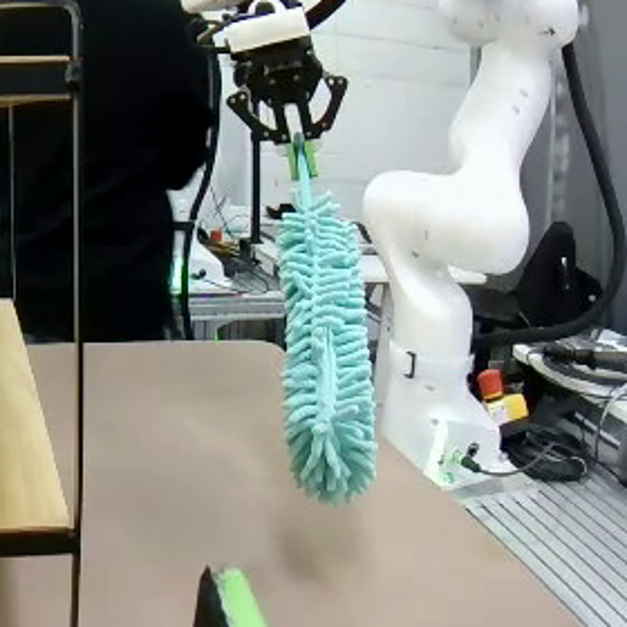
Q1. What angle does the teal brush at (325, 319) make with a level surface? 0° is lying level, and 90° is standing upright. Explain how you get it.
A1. Ends: upper (305, 136); lower (332, 502)
Axis, lower to upper (right, down, forward): (-0.05, -0.75, 0.66)
Up: (0.08, -0.97, -0.23)
Result: 35°

